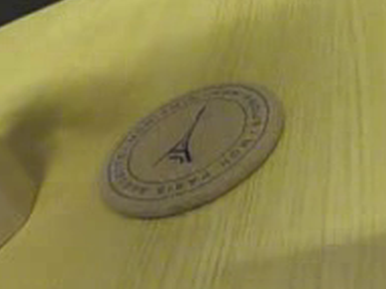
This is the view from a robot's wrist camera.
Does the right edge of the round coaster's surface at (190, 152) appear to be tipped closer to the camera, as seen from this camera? yes
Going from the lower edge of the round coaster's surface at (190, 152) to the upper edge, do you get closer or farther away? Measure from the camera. farther away
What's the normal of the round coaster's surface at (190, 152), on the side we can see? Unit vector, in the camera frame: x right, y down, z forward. [-0.47, -0.71, -0.52]
